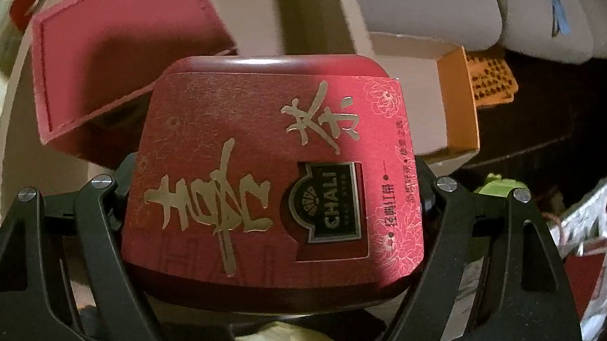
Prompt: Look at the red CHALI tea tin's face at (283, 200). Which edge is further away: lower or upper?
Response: upper

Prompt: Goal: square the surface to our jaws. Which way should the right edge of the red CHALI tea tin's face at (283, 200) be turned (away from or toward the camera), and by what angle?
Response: turn it 2° away from the camera

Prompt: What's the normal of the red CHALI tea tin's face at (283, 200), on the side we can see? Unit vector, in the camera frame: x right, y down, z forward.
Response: [0.05, -0.28, -0.96]

